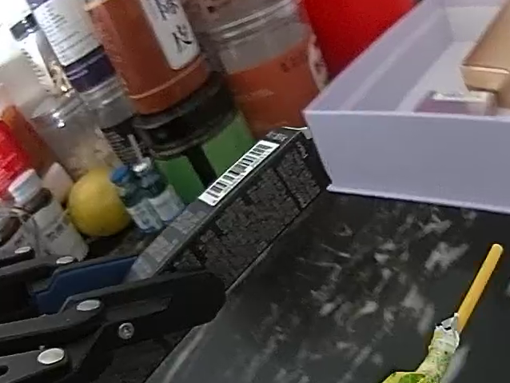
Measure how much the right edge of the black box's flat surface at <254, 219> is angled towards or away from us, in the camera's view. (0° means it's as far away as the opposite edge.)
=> 33 deg away
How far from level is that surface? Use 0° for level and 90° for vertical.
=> 88 deg
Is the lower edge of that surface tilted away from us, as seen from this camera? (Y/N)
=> Y
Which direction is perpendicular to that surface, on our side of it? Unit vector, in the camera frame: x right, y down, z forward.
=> x=0.52, y=0.23, z=-0.82
